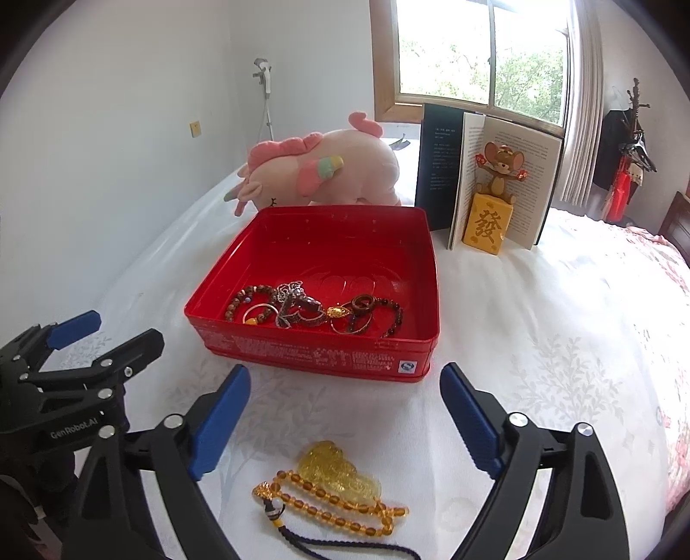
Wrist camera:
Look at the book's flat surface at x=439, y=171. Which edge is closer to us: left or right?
Left
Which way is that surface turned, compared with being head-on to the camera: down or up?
Down
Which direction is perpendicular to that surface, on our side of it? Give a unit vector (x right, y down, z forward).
x=0.30, y=0.61, z=-0.73
